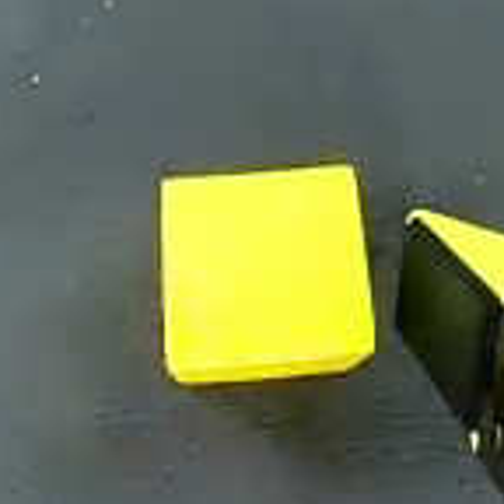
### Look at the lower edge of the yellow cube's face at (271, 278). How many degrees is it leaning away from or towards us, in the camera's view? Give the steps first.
Normal (right, down, forward): [0.02, -0.26, -0.97]
Result: towards us by 13 degrees

